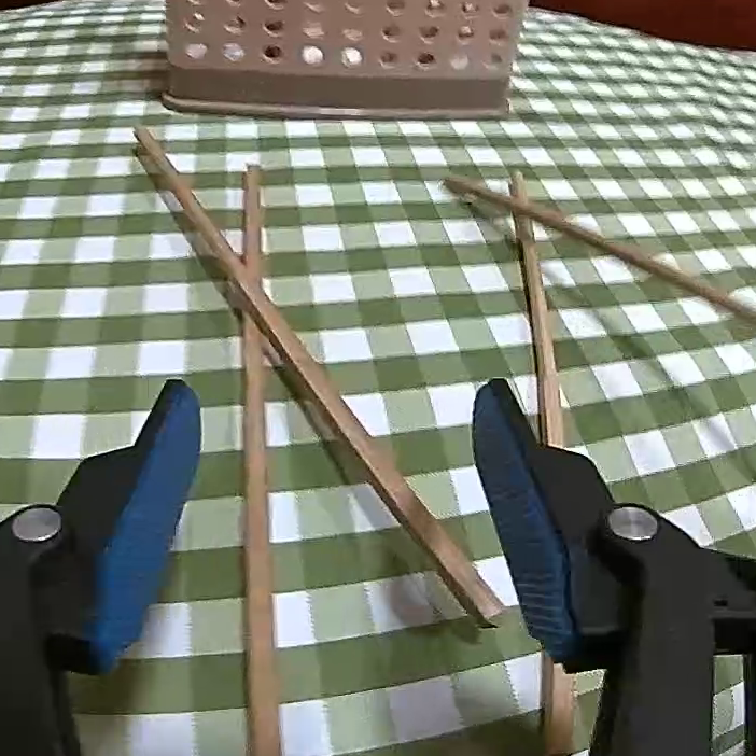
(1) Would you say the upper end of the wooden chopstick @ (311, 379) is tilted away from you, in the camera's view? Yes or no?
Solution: Yes.
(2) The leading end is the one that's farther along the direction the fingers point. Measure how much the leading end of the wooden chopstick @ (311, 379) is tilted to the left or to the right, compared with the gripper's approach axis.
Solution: Left by 32°.
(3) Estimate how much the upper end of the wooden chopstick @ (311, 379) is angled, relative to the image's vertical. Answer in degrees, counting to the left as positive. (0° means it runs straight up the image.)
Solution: 36
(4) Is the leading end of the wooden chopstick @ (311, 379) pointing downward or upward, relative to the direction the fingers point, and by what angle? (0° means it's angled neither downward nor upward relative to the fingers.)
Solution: Up by 21°.
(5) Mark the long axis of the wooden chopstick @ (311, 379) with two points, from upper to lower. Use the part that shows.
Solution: (137, 128) and (498, 618)
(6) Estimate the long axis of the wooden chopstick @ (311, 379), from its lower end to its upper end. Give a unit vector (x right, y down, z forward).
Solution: (-0.54, -0.65, 0.53)
